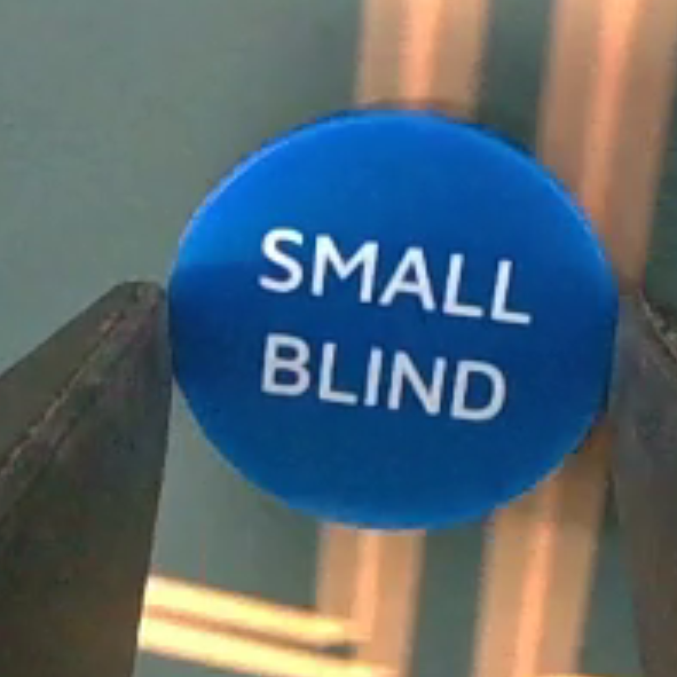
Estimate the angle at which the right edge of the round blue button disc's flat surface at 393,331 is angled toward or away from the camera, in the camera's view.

Toward the camera by 7 degrees

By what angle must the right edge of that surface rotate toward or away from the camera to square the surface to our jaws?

Turn it away from the camera by 6 degrees

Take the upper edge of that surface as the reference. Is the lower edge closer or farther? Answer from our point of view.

Farther

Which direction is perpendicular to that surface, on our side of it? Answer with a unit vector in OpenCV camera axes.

[-0.16, 0.33, -0.93]

